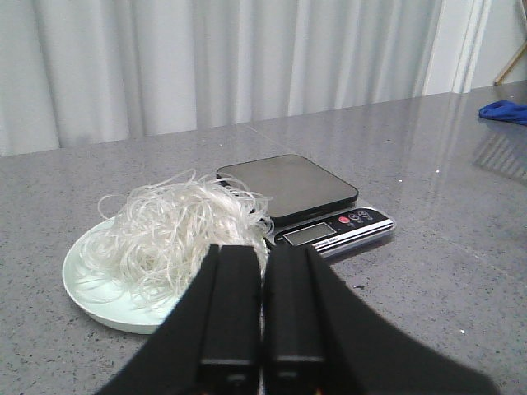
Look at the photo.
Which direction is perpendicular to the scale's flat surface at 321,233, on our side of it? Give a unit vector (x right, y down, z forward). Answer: (0.09, -0.83, -0.55)
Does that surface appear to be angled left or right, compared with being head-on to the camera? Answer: right
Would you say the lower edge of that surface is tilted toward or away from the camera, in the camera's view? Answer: toward
